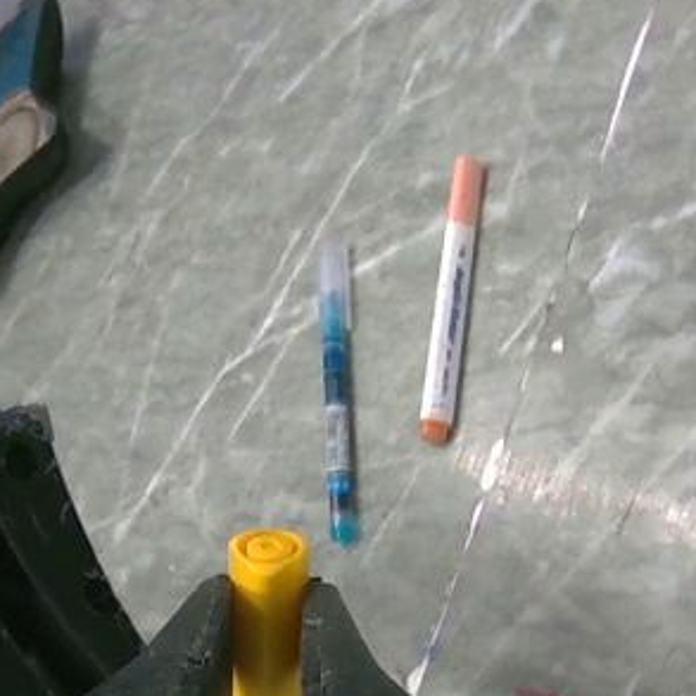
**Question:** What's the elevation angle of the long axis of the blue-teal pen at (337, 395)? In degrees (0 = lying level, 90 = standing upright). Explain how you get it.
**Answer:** Ends: upper (331, 243); lower (343, 543)
Axis, lower to upper (right, down, forward): x=-0.04, y=-0.88, z=0.46
Up: x=-0.57, y=-0.36, z=-0.74
Result: 0 degrees

